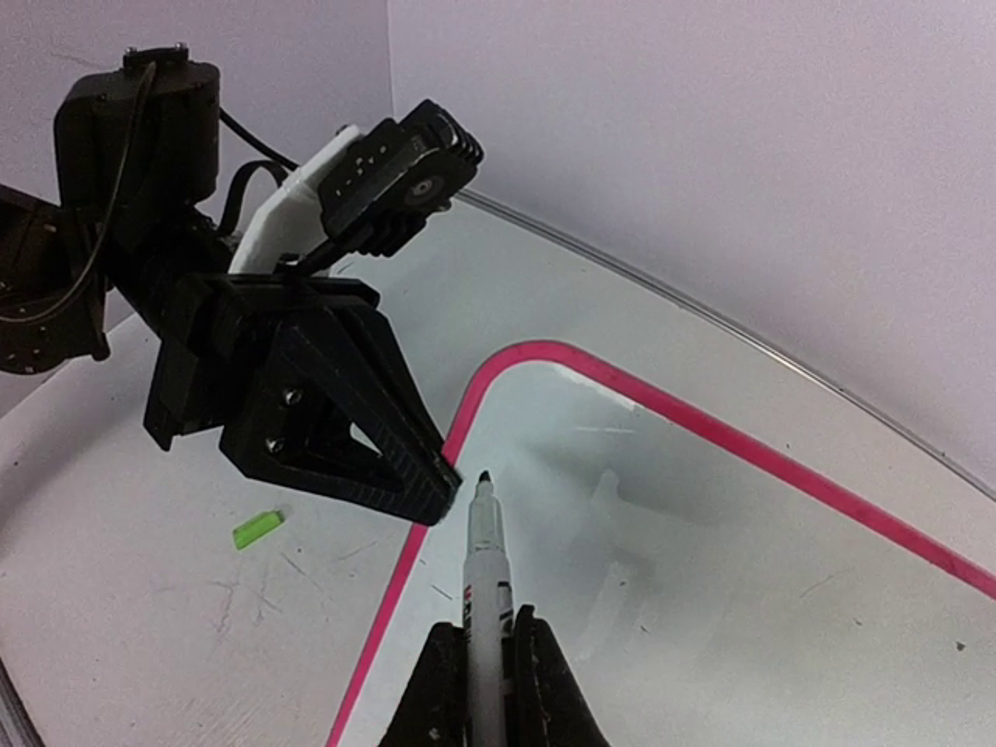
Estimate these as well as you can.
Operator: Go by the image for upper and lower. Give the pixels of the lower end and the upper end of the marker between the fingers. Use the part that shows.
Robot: (493, 746) and (482, 472)
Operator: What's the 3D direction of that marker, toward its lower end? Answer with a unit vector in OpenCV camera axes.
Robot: x=0.05, y=0.33, z=-0.94
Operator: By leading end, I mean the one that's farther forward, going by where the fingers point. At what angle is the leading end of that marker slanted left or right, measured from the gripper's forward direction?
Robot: left by 1°
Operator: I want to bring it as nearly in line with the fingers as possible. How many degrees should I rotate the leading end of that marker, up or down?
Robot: turn it up by 7°
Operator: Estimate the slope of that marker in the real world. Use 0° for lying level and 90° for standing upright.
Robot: 30°
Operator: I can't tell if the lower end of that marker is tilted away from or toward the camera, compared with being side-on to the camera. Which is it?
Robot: toward the camera
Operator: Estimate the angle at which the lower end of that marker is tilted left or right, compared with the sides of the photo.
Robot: right by 2°
